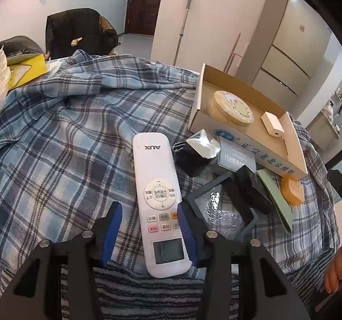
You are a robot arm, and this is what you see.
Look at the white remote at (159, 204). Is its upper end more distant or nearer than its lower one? more distant
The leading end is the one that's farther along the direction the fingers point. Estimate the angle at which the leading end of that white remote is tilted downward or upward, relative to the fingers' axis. up by 47 degrees
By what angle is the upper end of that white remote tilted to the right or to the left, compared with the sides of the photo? left by 7 degrees
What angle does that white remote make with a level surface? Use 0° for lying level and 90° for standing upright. 1 degree
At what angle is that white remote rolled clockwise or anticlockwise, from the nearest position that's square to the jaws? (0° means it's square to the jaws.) anticlockwise by 7 degrees
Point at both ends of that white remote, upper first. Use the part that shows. (150, 131) and (167, 277)
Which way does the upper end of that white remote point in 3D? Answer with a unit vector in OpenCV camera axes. (-0.16, -0.87, 0.48)
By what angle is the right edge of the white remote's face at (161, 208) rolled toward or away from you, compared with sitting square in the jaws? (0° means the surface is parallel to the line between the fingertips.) away by 2 degrees
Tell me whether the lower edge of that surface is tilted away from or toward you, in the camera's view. toward
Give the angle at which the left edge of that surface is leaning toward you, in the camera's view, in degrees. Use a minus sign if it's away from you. 7
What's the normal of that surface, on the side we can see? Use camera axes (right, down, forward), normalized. (0.17, -0.49, -0.85)
